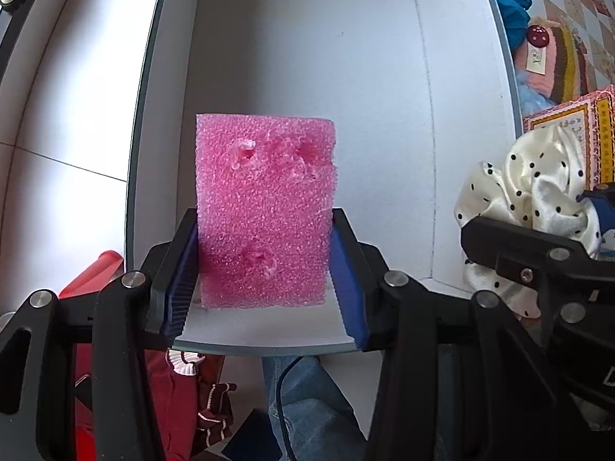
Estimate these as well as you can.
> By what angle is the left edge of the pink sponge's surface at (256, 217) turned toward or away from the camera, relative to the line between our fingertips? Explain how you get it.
Normal (right, down, forward): (0.22, 0.31, -0.93)
Line between the fingertips: (0.99, -0.02, 0.15)
Result: Toward by 4°.
